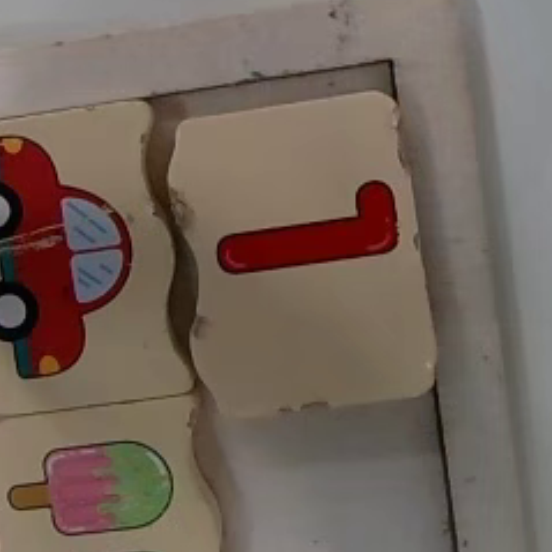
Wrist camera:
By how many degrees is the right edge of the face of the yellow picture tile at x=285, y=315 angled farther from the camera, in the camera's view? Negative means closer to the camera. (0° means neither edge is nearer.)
1
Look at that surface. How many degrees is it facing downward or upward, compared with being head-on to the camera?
12° downward
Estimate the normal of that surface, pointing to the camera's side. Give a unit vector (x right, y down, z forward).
x=0.00, y=0.17, z=-0.98
